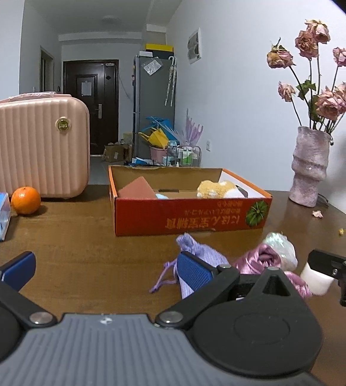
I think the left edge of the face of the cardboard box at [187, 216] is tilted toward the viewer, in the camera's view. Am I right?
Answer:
Yep
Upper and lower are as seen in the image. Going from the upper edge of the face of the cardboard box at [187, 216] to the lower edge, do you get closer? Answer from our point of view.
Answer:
Nope
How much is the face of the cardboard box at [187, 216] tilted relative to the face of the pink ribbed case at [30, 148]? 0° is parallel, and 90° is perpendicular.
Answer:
3 deg
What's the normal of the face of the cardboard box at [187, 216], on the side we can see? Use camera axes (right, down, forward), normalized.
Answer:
x=0.30, y=0.40, z=-0.87
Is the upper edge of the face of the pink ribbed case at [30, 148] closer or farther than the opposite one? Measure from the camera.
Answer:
Closer
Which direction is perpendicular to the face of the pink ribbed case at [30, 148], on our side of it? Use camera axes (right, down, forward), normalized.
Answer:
x=0.28, y=0.35, z=-0.89
